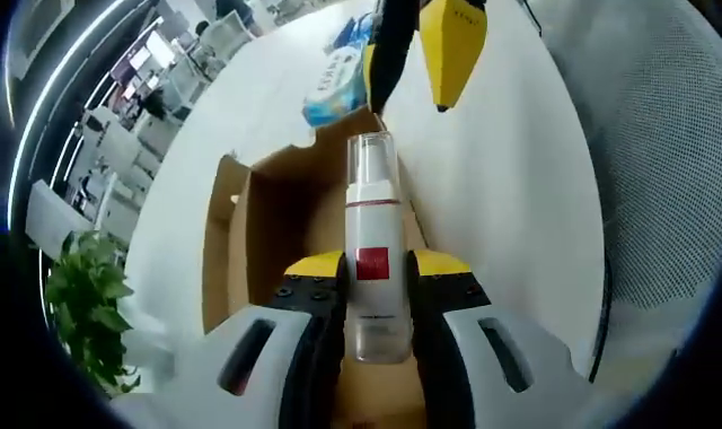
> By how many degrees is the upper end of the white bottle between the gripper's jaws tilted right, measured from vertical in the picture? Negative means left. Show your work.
Ends: upper <370, 131>; lower <381, 364>
Result: -3
